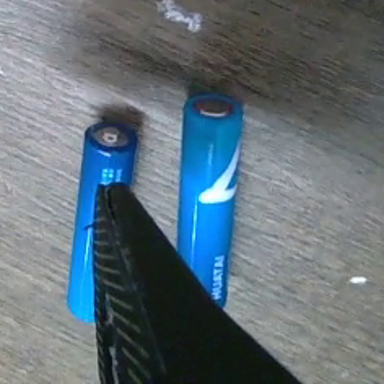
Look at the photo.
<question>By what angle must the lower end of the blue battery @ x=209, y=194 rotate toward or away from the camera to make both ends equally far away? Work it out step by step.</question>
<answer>Ends: lower x=204, y=303; upper x=213, y=94
Axis, upper to lower (right, down, forward): x=-0.05, y=0.83, z=0.56
Result: Turn it 35° toward the camera.</answer>
